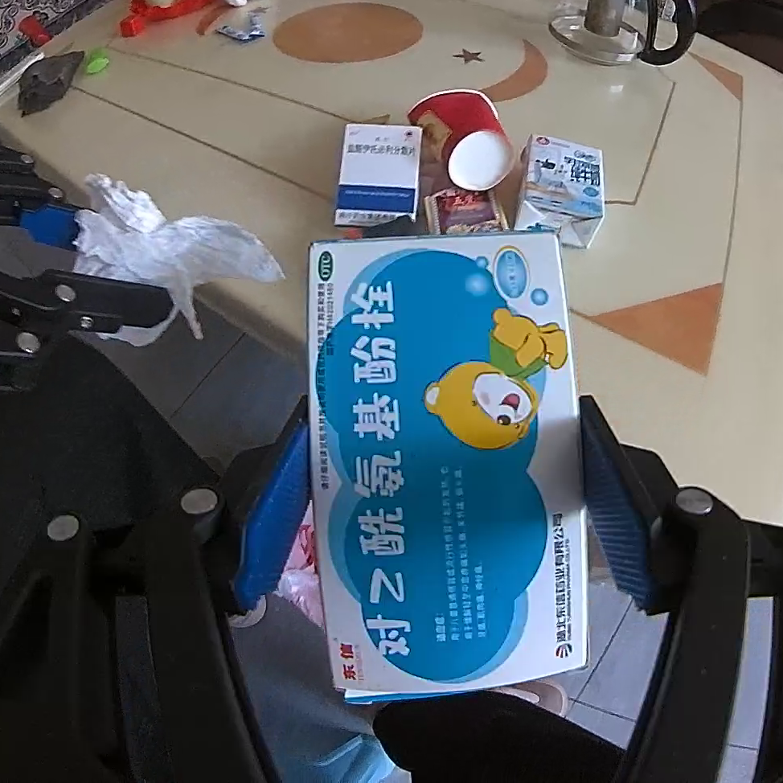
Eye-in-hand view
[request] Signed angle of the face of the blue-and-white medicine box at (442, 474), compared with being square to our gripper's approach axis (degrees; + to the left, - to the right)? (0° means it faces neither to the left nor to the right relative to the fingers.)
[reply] -2
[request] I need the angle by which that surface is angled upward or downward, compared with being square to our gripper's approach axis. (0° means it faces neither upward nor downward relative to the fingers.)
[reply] upward by 34 degrees
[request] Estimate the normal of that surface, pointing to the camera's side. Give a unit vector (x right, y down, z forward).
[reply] [-0.07, -0.11, -0.99]
